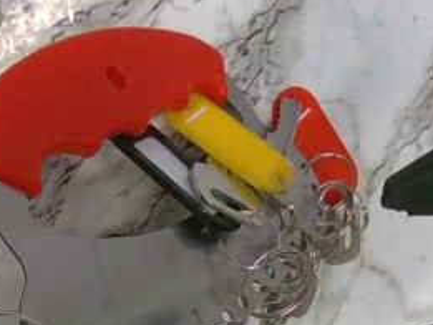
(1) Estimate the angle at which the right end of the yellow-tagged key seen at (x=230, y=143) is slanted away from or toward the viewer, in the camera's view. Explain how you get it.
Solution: Ends: right (x=286, y=185); left (x=172, y=99)
Axis, left to right (right, down, forward): [0.81, 0.58, 0.06]
Result: 4 deg away from the viewer
